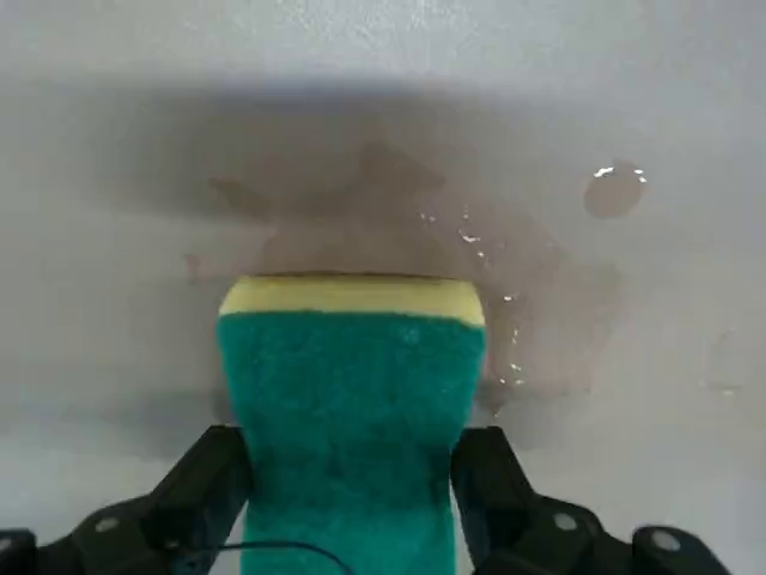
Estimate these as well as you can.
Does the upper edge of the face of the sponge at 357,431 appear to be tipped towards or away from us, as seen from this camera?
Towards

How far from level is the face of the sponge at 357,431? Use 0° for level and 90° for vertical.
9 degrees

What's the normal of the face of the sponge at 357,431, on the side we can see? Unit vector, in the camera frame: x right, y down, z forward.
(0.02, 0.26, -0.97)

